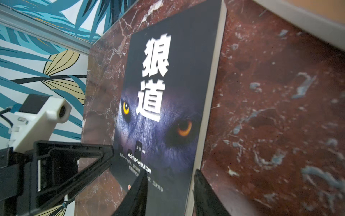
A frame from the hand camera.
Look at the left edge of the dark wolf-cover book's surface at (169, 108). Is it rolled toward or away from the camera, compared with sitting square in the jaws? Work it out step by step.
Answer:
Normal (right, down, forward): (-0.62, -0.09, -0.78)
Line between the fingertips: (1.00, 0.01, 0.02)
Result: Away from the camera
